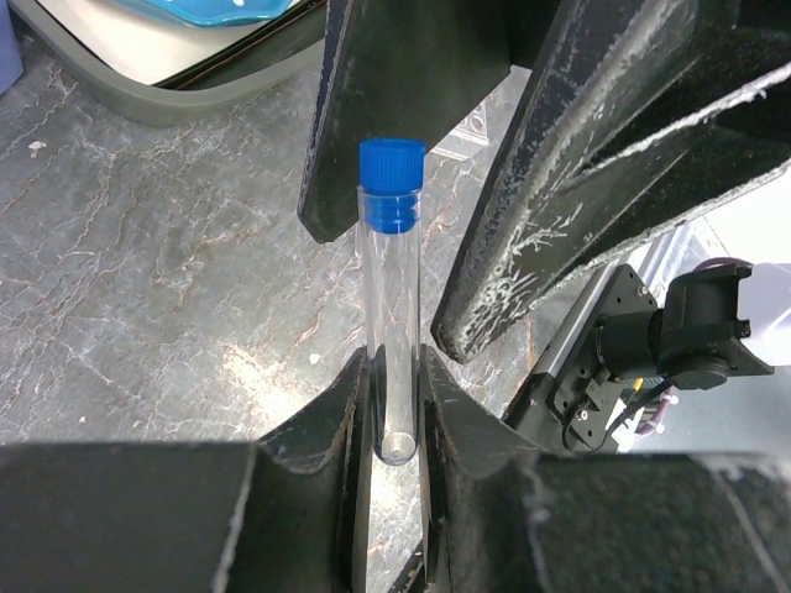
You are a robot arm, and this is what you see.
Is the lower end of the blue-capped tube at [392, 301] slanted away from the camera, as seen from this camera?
yes
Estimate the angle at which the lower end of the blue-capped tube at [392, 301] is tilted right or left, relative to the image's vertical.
right by 1 degree
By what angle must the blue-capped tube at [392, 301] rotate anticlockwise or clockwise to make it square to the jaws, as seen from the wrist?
0 degrees
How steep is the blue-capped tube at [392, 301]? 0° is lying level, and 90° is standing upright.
35 degrees
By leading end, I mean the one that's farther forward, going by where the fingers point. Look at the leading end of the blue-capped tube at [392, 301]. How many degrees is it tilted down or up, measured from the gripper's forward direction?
up by 69 degrees
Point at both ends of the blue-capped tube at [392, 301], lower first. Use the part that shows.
[395, 465] and [388, 138]
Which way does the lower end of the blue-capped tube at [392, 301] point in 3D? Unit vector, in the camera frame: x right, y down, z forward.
(0.02, 0.87, 0.49)
